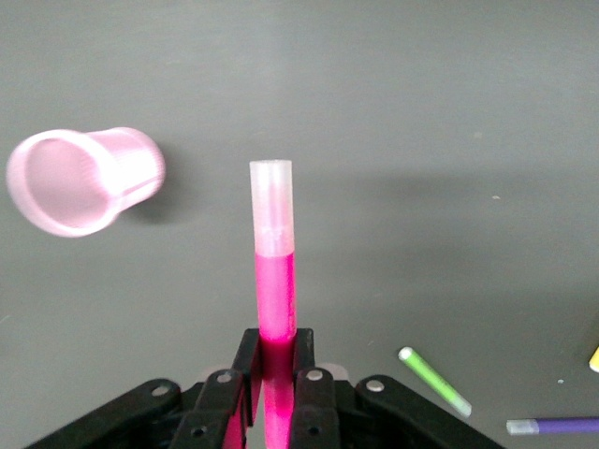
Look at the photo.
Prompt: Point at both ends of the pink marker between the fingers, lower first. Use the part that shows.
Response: (279, 448) and (272, 160)

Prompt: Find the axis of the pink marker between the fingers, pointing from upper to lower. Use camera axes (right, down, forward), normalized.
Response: x=0.01, y=0.99, z=0.15

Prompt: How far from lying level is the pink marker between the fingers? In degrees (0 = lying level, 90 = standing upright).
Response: 9°

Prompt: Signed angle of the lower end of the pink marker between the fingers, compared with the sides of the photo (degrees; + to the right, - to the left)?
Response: 1

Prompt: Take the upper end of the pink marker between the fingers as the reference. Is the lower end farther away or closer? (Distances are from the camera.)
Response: Farther away

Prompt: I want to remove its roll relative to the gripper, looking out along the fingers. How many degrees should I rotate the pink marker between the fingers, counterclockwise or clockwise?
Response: 0°

